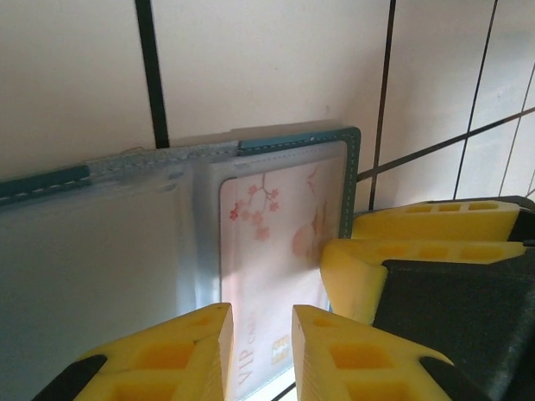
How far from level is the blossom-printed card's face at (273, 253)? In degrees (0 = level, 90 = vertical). 2°
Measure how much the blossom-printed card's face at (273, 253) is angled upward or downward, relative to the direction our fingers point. 7° upward
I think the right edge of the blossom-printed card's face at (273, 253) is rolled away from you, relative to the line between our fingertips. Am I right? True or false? True
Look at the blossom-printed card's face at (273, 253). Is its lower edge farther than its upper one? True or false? True
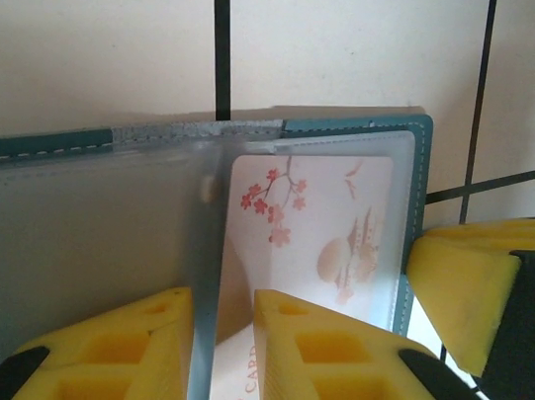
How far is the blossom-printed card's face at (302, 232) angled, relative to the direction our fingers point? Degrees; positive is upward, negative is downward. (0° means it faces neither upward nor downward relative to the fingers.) 16
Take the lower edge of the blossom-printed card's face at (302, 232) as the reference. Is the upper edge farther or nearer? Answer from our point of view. Nearer
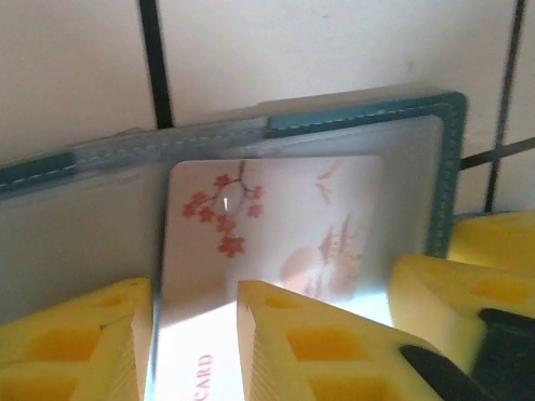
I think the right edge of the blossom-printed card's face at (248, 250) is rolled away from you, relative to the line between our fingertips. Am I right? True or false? True
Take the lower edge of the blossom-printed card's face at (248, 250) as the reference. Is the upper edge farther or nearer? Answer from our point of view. Nearer
